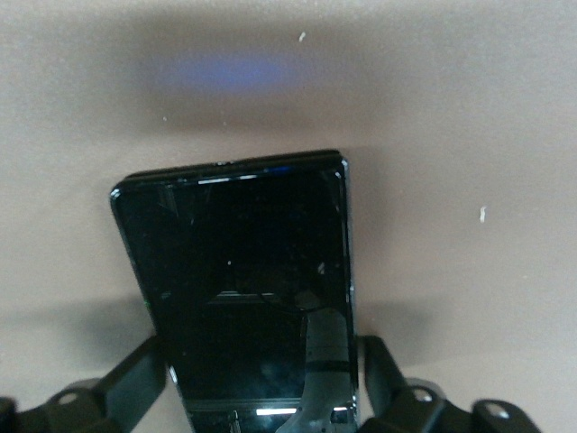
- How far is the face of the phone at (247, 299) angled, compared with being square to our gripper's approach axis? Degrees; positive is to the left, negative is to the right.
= 0
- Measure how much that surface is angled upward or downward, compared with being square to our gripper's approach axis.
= down by 17°
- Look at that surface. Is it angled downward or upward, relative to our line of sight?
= down
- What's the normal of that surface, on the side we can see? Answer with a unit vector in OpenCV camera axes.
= x=0.00, y=0.40, z=-0.92
